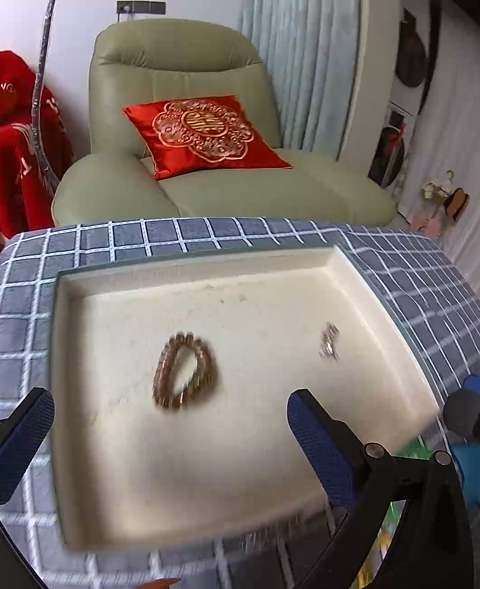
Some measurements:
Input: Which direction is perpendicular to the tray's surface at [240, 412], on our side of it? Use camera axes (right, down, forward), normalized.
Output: [0.21, -0.69, -0.70]
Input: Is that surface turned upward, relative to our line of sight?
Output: Yes.
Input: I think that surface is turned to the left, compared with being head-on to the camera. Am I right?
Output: No.
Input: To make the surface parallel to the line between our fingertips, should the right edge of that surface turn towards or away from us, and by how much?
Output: Turn it 1 degree towards us.
